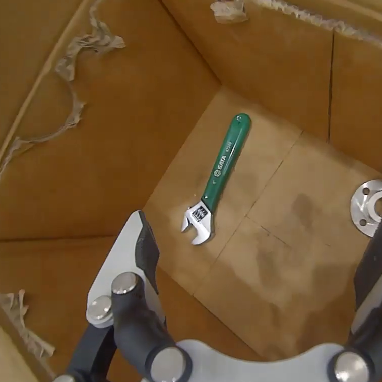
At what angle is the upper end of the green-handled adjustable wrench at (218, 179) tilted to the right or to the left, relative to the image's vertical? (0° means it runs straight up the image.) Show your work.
Ends: upper (246, 114); lower (190, 244)
Result: 23 degrees to the right.
